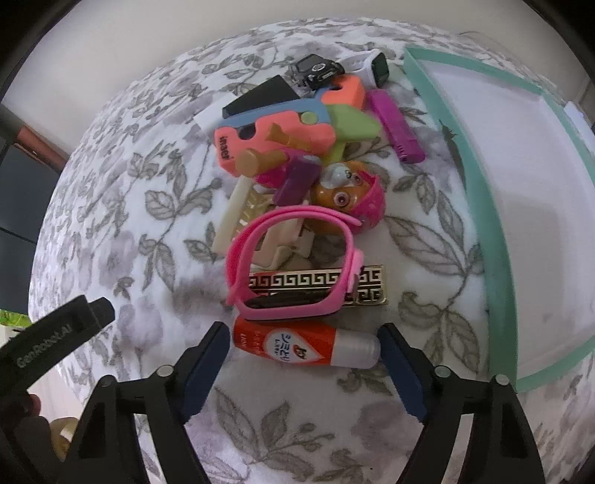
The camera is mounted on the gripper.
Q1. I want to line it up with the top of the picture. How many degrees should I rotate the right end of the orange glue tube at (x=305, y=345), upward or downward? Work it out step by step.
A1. Ends: right (x=380, y=350); left (x=232, y=334)
Result: Turn it 6° up.

